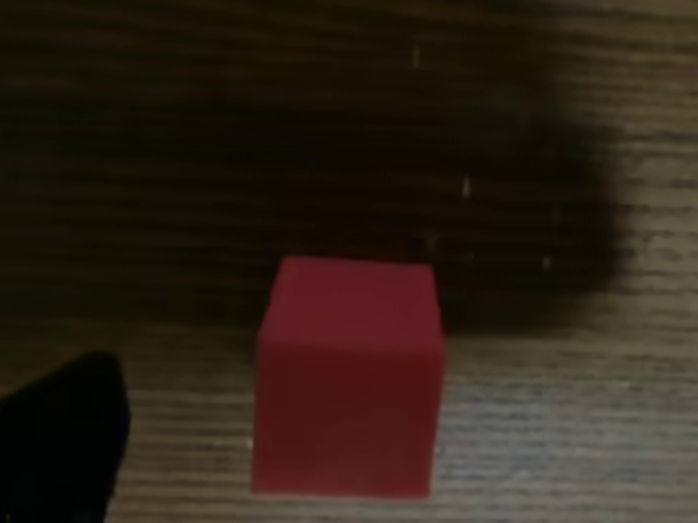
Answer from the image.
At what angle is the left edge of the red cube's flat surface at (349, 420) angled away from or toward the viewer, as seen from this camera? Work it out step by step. Normal (right, down, forward): [-0.06, 0.31, -0.95]
Result: 3 degrees away.
